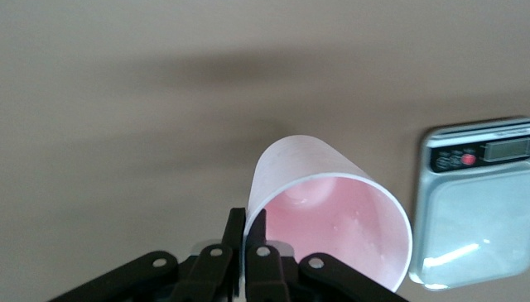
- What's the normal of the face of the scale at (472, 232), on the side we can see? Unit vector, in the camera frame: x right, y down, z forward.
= (0.17, 0.41, -0.90)
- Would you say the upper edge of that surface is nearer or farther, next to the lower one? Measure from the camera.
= Nearer
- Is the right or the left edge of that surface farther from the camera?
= The right edge
